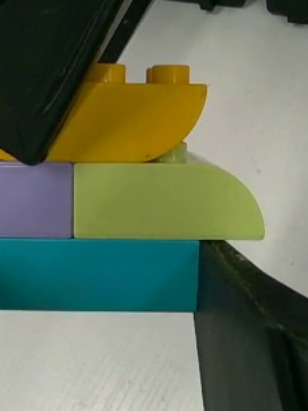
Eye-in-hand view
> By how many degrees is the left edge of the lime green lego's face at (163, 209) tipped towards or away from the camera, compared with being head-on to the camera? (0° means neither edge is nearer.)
9° towards
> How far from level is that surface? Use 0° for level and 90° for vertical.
41°
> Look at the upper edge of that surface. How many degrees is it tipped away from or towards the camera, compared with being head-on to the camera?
9° towards
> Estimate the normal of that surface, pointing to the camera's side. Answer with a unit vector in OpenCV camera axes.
x=0.13, y=0.15, z=-0.98
